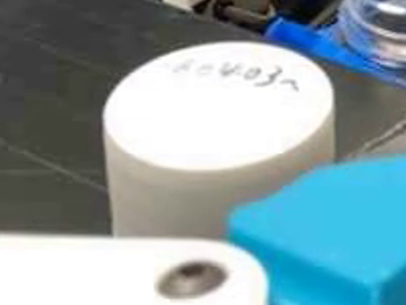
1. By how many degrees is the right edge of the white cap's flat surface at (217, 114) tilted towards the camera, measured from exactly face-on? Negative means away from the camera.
5
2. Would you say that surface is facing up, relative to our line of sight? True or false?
true
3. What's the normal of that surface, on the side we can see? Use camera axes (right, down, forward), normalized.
x=-0.06, y=-0.79, z=-0.61
